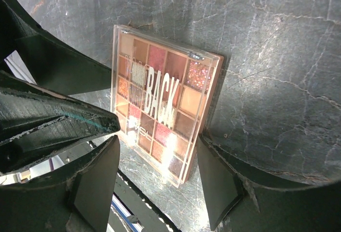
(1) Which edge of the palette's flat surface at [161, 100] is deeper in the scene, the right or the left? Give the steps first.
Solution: Normal (right, down, forward): x=-0.67, y=0.23, z=-0.70
Result: left
